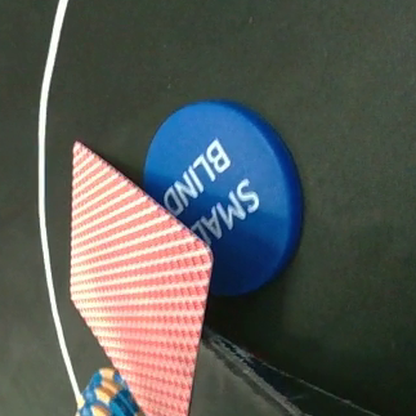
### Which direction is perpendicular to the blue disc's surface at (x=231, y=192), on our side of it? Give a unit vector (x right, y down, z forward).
x=-0.68, y=0.18, z=-0.71

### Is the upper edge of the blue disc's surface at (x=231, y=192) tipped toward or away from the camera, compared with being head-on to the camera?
toward

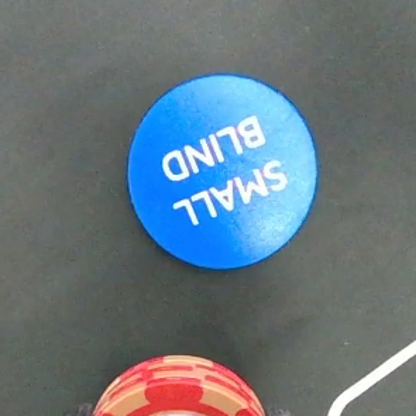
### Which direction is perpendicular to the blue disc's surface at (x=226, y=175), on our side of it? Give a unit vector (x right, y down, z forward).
x=0.05, y=-0.05, z=-1.00

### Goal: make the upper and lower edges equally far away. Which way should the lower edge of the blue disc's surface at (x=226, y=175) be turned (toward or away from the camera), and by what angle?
turn it 6° away from the camera

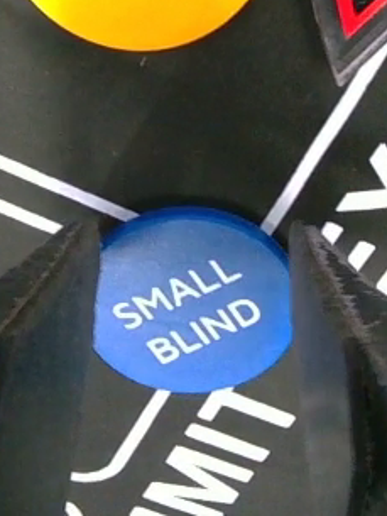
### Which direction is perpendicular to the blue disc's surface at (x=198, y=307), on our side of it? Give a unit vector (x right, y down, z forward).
x=-0.03, y=0.59, z=-0.81

